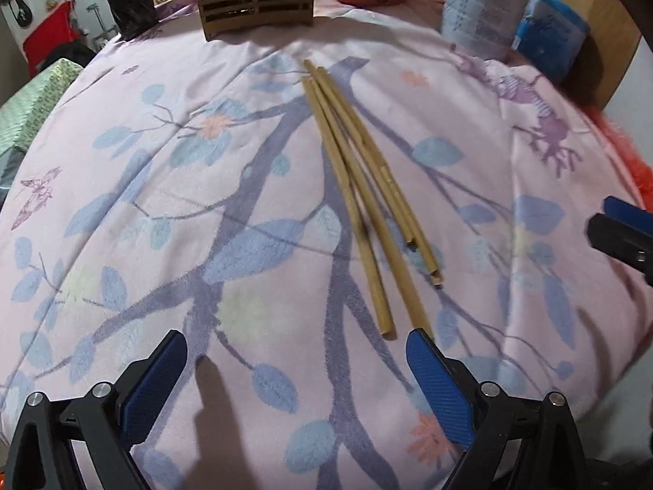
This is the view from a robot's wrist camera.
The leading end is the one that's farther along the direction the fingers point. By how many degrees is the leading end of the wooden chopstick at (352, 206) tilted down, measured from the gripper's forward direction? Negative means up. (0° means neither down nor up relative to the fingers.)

-52

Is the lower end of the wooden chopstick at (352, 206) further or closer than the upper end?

Closer

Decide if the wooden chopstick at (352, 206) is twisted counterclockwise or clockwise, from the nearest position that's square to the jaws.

Counterclockwise

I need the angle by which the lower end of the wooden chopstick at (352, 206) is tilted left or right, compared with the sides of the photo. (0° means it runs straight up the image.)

Right by 18°

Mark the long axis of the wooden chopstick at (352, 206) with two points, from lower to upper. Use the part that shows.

(389, 339) and (304, 78)

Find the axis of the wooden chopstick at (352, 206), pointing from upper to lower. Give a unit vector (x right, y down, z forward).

[0.22, 0.89, -0.39]

